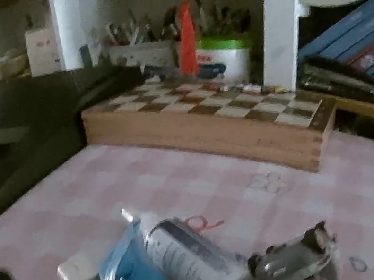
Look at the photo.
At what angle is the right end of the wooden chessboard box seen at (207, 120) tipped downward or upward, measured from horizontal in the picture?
5 degrees down.
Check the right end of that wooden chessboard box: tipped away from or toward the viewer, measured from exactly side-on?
Toward.
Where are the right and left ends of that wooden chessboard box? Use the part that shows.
(331, 140) and (82, 117)
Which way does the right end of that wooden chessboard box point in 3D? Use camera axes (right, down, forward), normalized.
x=0.91, y=0.10, z=-0.39
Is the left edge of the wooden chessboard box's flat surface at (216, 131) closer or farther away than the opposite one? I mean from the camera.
Farther away.
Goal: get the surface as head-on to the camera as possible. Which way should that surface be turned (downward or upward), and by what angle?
Turn it 15 degrees up.
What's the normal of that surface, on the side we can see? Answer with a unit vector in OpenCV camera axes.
x=-0.42, y=0.27, z=-0.86
